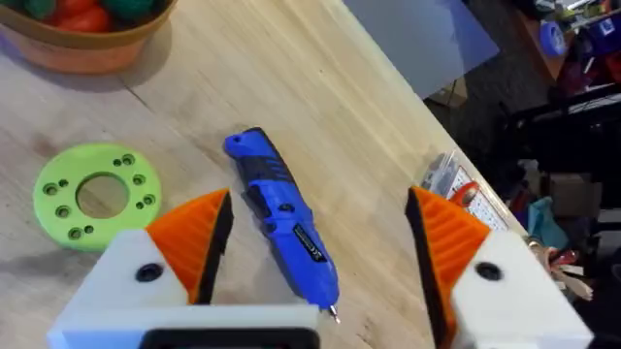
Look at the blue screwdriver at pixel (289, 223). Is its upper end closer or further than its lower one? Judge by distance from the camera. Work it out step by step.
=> Ends: upper (244, 129); lower (335, 324)
Axis, lower to upper (right, down, forward): [-0.41, -0.91, -0.08]
Result: closer
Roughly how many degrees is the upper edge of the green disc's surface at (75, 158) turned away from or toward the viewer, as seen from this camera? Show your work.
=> Normal (right, down, forward): [0.54, -0.18, -0.82]
Result: away by 12 deg
